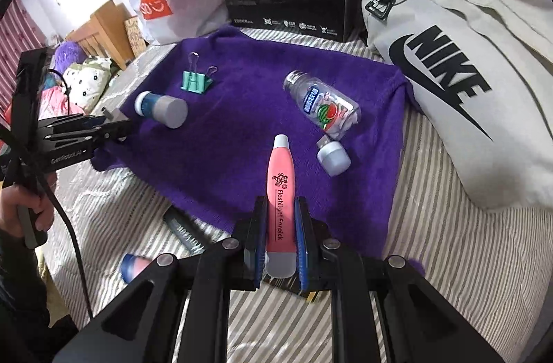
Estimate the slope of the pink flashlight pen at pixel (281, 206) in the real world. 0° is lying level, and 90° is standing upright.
2 degrees.
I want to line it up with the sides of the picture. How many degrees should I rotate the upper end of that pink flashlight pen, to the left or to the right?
0 degrees.
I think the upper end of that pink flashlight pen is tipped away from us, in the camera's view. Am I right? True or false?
True.
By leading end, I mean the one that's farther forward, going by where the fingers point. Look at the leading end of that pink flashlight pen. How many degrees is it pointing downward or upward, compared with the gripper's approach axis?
Upward by 44 degrees.
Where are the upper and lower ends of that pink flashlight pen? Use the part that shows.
(281, 134) and (281, 278)
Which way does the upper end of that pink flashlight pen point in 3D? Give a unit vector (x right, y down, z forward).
(0.01, -0.93, 0.38)
